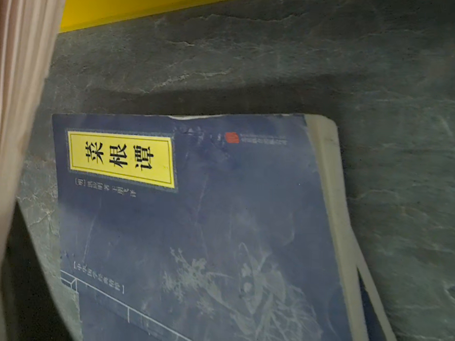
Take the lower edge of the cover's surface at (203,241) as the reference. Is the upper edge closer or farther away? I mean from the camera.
Closer
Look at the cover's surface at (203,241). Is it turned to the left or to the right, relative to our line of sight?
Left
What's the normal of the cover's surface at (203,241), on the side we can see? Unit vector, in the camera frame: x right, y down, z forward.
[-0.47, 0.09, -0.88]
